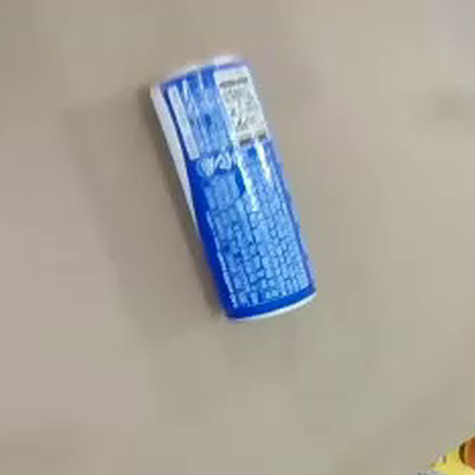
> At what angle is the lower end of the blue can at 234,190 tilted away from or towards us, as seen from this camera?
3° away
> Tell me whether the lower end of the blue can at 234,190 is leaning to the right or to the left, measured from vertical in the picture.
right
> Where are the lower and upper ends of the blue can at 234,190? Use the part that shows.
275,314 and 191,66
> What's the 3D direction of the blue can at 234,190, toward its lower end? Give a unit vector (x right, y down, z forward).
[0.31, 0.94, 0.12]
